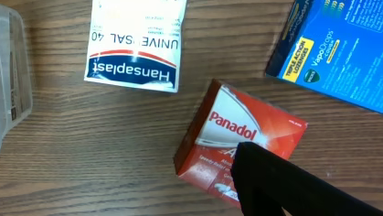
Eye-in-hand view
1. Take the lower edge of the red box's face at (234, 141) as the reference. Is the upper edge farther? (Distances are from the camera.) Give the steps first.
Normal (right, down, forward): [0.14, 0.17, -0.97]
Result: no
